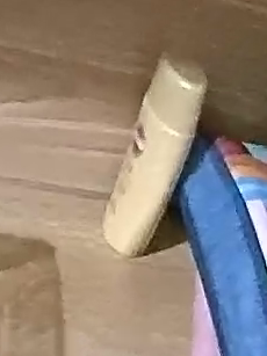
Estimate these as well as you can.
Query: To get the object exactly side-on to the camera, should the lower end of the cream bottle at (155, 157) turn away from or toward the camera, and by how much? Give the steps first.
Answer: Ends: lower (120, 253); upper (183, 59)
Axis, upper to lower (right, down, forward): (-0.30, 0.82, 0.48)
Result: Turn it toward the camera by 27 degrees
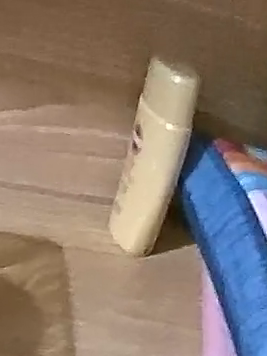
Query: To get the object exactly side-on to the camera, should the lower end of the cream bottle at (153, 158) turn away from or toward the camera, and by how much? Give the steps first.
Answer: Ends: lower (123, 252); upper (178, 62)
Axis, upper to lower (right, down, forward): (-0.28, 0.84, 0.46)
Result: Turn it toward the camera by 25 degrees
